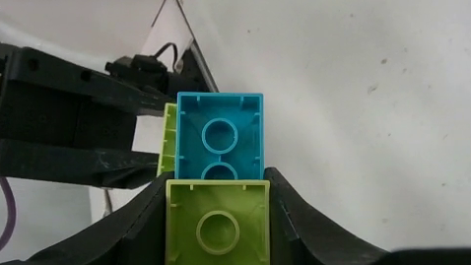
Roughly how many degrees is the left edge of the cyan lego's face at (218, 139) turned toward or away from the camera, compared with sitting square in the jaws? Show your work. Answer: Normal (right, down, forward): x=0.05, y=-0.25, z=-0.97
Line between the fingertips: x=1.00, y=-0.01, z=-0.01
Result: Toward by 4°.
